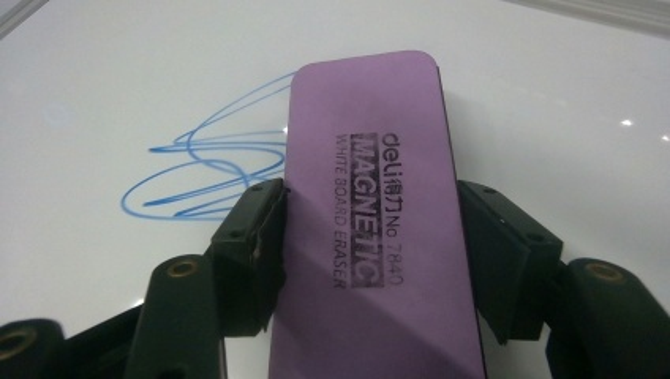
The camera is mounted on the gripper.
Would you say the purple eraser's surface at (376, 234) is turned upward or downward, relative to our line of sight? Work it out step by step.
Normal (right, down, forward): [-0.15, -0.34, -0.93]
Result: Up.
